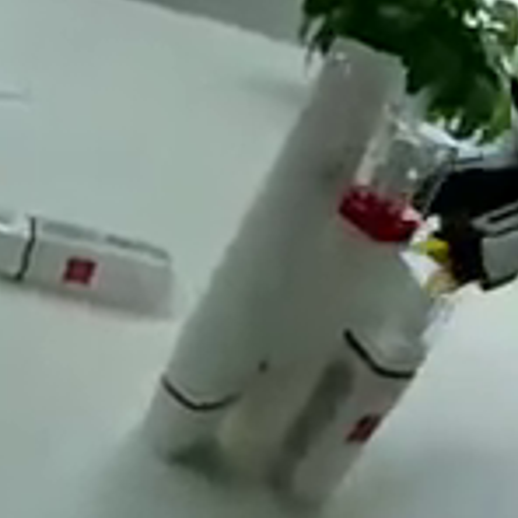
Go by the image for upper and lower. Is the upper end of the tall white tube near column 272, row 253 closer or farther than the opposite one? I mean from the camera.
Closer
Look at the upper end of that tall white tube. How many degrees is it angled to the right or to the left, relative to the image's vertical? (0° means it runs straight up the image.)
Right by 28 degrees
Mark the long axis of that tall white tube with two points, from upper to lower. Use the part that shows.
column 373, row 48 and column 160, row 453
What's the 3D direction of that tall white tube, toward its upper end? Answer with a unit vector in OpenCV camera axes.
[0.44, -0.82, -0.37]
